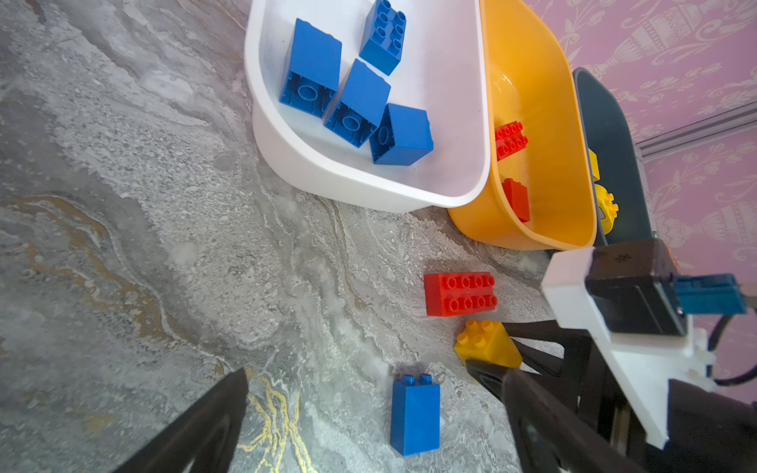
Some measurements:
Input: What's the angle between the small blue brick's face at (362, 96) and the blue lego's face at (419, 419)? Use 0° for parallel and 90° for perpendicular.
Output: 0 degrees
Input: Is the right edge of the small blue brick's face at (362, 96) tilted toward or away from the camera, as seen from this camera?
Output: away
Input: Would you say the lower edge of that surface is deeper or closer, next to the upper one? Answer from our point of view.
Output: closer
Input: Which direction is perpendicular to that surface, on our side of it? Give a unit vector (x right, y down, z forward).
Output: [0.51, -0.19, -0.84]
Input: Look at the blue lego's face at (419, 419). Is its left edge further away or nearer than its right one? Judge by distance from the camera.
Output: nearer
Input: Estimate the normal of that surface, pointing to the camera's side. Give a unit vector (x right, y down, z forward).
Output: [0.51, -0.19, -0.84]
